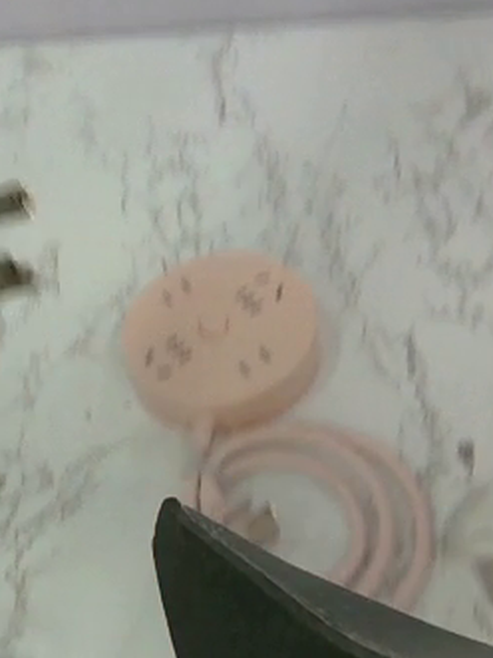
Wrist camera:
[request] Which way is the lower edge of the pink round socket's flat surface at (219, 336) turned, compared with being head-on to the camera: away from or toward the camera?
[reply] toward the camera
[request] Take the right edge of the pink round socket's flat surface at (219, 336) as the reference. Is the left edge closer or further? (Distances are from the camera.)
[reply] further
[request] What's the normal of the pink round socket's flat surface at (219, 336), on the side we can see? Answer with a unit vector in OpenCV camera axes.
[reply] [-0.12, -0.59, -0.80]
